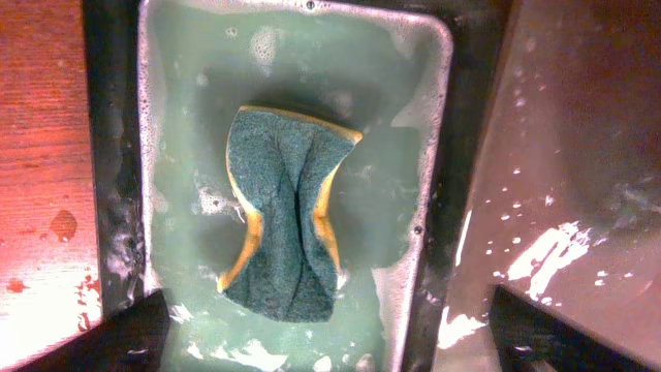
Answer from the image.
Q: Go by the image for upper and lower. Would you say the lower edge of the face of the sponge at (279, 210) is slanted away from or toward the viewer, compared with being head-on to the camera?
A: Away
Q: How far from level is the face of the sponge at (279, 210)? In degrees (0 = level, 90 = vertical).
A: 2 deg
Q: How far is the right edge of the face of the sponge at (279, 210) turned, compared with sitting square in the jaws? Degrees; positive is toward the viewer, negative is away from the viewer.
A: -6
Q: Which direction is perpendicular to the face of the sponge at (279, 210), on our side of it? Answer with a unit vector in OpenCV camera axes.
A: [0.10, 0.18, -0.98]
